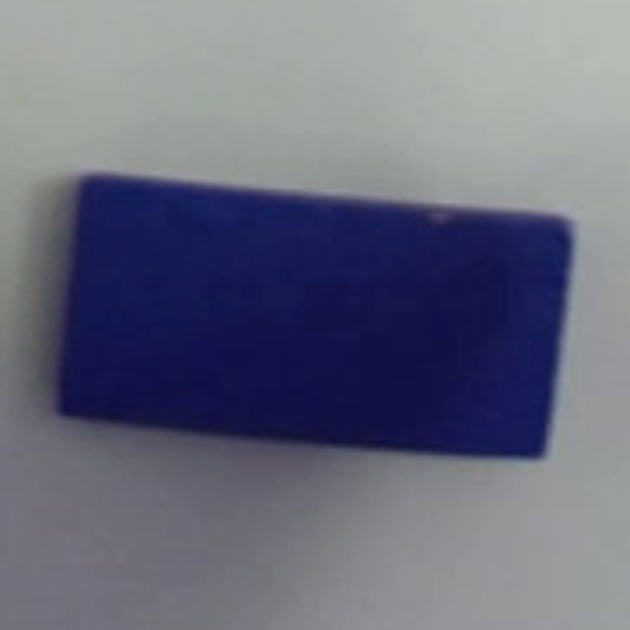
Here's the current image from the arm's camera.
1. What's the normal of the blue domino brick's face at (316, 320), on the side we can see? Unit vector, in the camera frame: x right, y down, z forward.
(0.03, 0.20, -0.98)
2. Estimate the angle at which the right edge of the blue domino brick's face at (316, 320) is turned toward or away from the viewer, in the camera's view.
2° away from the viewer.
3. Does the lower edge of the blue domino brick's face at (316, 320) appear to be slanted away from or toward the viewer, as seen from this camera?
Away from the viewer.
